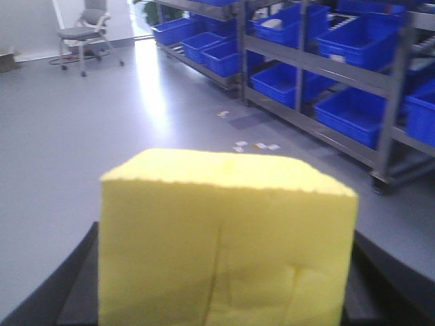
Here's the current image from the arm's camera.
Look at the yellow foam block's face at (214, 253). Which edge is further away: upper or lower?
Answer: the lower edge
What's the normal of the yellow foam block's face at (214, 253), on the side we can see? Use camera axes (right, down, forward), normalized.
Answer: [-0.02, 0.21, -0.98]
